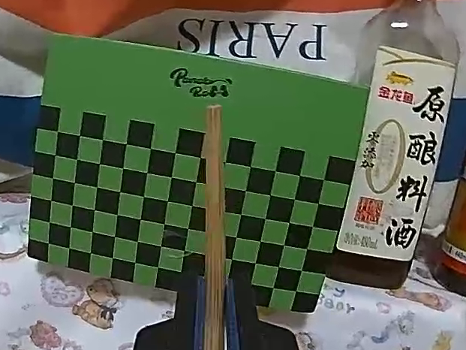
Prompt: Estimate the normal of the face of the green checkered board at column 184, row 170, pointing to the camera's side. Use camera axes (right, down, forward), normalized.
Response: (0.00, 0.21, -0.98)

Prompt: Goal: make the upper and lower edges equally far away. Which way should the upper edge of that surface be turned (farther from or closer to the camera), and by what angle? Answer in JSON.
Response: {"turn": "farther", "degrees": 12}

